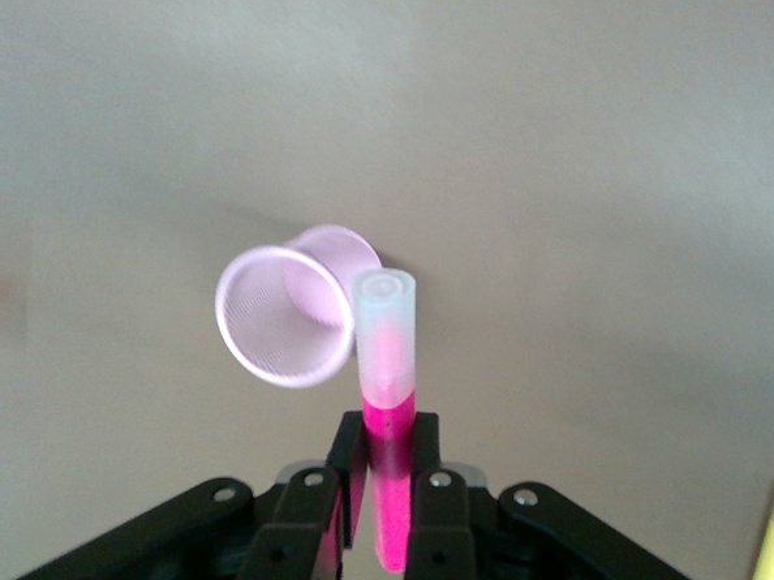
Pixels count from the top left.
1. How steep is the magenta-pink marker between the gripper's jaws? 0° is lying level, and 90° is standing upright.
19 deg
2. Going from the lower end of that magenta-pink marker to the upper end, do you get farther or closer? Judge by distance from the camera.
Closer
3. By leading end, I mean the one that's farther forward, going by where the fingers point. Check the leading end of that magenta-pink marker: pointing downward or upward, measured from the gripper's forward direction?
Downward
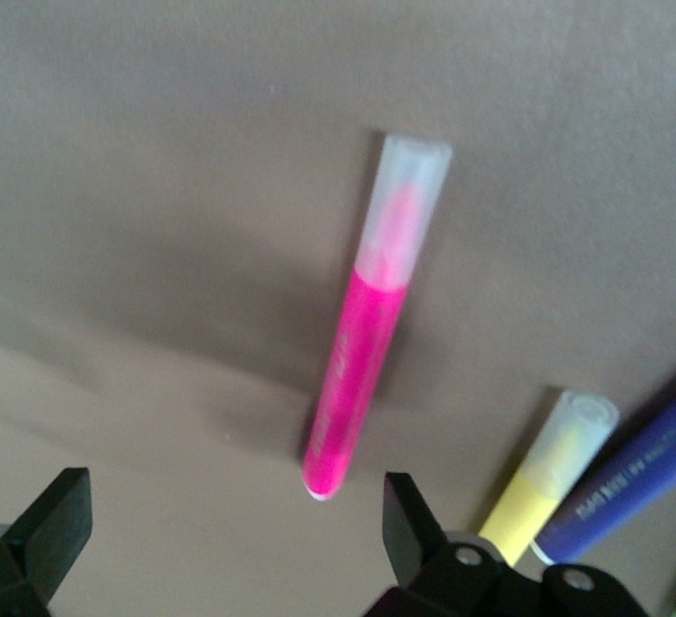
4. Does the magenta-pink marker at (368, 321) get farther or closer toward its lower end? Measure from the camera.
Farther
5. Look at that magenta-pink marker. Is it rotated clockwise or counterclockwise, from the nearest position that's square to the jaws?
Clockwise
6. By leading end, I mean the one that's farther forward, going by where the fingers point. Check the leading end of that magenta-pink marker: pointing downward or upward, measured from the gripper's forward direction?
Downward
